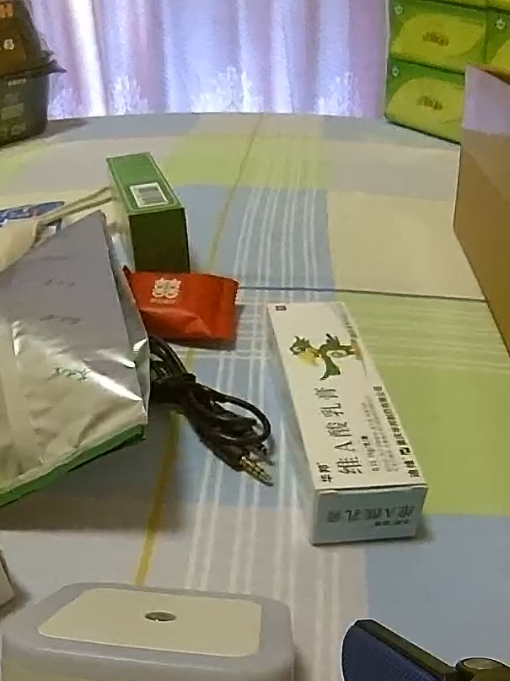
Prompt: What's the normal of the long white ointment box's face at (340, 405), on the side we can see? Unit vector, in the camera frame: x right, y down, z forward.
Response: [0.00, -0.85, -0.52]

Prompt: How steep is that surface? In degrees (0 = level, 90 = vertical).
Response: 2 degrees

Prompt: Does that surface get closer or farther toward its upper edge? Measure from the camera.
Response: Farther

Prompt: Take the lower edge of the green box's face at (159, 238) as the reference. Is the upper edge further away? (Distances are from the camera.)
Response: No

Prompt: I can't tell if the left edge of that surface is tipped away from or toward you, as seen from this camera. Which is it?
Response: Toward

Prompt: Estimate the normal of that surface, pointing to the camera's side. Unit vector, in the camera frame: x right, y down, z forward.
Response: [0.29, 0.49, -0.82]

